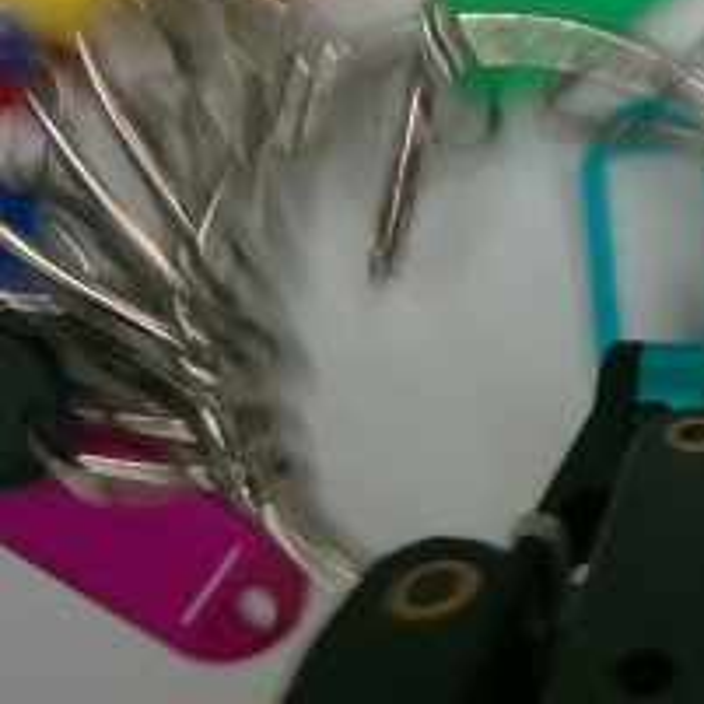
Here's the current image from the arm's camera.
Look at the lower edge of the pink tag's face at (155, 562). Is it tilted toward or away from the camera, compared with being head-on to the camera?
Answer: away
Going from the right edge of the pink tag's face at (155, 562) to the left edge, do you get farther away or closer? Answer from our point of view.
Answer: farther away
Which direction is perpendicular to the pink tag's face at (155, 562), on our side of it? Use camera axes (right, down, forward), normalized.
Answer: [-0.39, 0.23, -0.89]
